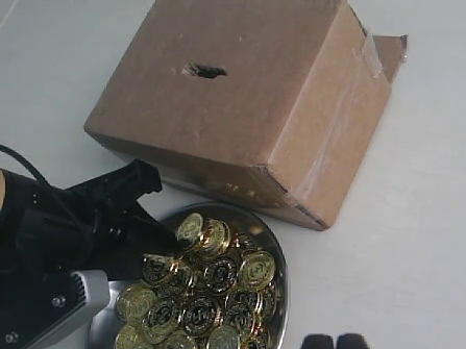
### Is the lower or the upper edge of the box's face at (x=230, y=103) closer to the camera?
the lower edge

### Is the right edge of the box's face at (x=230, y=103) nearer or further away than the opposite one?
nearer

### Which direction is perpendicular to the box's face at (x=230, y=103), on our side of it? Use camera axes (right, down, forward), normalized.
x=-0.55, y=-0.47, z=-0.69

